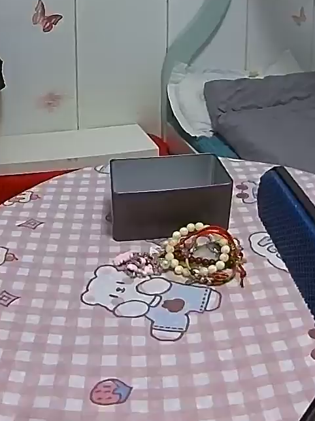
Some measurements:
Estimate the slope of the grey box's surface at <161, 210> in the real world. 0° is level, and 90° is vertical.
90 degrees.

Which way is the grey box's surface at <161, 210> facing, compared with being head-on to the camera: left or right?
Right.

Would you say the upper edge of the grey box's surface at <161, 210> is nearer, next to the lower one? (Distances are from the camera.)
Yes.

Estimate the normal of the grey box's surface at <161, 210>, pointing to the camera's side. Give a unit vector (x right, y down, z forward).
[0.15, 0.51, -0.85]

